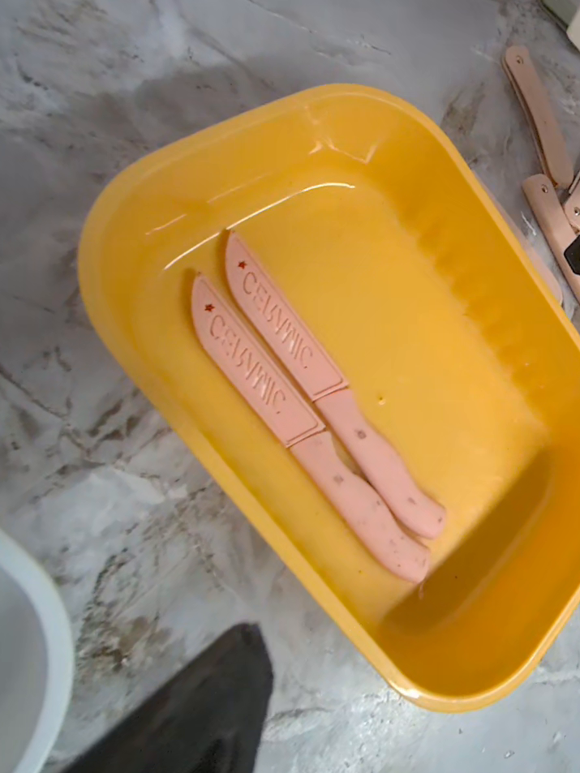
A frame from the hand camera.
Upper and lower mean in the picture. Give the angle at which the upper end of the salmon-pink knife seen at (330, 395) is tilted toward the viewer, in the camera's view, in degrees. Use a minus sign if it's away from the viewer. 0
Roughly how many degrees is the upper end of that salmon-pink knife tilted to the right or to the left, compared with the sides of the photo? 36 degrees to the left.
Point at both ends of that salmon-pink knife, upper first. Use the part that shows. (217, 240) and (434, 538)
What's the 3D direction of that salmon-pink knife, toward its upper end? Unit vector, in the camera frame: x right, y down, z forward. x=-0.59, y=-0.81, z=0.05
